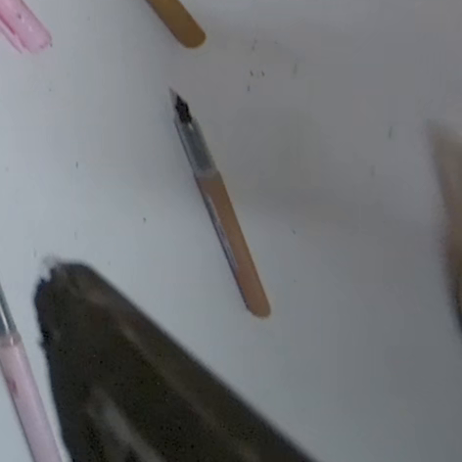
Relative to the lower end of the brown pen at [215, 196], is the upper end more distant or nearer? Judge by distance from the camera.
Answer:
Nearer
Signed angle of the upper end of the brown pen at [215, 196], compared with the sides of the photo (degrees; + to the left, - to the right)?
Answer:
21
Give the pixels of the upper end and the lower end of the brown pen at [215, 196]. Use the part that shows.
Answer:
[173, 90] and [262, 316]
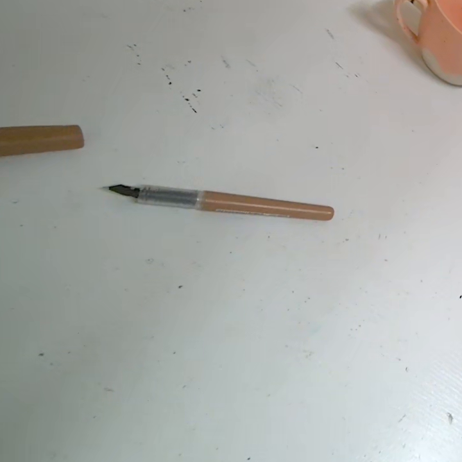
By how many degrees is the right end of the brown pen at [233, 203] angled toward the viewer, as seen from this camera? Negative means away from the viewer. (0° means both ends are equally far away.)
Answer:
-7
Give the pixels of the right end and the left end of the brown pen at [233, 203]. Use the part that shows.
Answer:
[333, 214] and [106, 190]
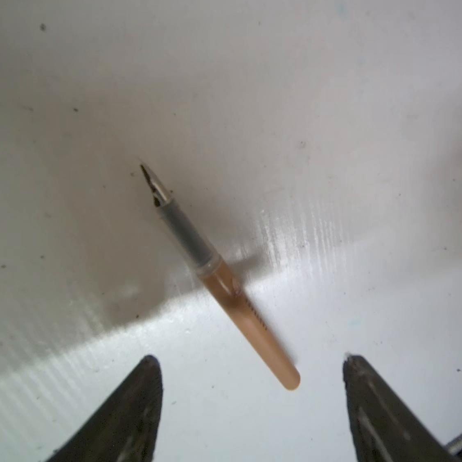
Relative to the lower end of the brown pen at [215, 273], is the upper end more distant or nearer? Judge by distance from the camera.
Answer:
Nearer
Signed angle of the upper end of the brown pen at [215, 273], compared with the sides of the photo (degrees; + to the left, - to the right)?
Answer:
35
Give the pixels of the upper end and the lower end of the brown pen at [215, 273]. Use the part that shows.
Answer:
[140, 165] and [295, 389]
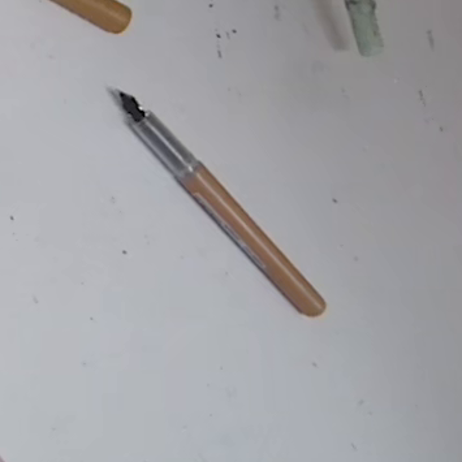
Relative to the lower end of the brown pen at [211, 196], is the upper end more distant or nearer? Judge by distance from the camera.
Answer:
Nearer
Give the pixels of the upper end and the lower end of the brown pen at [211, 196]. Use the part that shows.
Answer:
[114, 91] and [321, 314]
